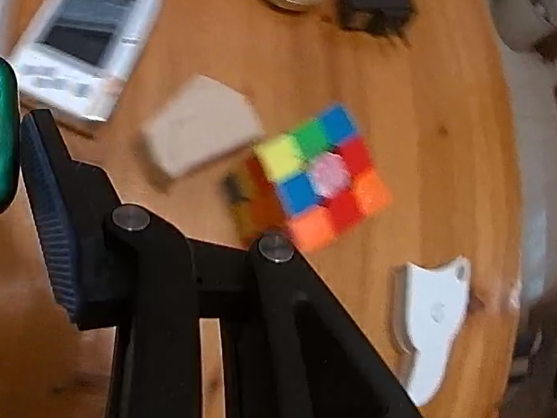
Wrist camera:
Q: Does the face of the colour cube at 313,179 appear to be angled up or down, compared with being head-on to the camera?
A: Up
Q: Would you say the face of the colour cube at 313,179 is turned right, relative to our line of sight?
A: Yes
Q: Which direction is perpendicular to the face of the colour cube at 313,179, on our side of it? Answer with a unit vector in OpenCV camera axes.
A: (0.41, -0.19, -0.89)
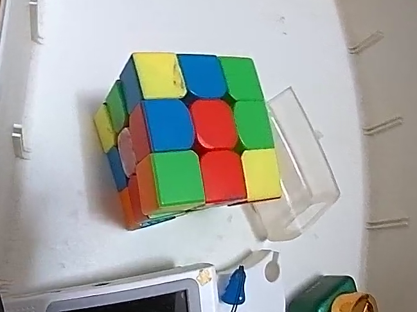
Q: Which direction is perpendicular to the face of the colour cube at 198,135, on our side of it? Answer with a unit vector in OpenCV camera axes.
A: (0.46, -0.23, -0.86)
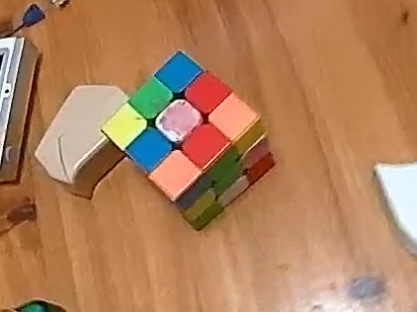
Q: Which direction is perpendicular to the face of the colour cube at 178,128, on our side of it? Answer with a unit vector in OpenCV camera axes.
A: (-0.22, -0.35, -0.91)
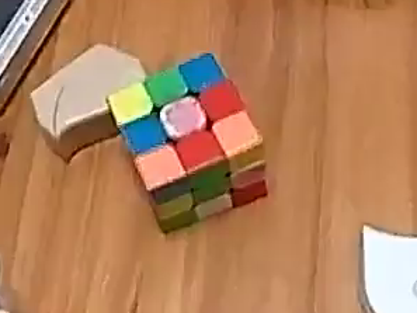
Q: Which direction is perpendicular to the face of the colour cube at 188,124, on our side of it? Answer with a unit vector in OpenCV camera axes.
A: (-0.12, -0.43, -0.90)
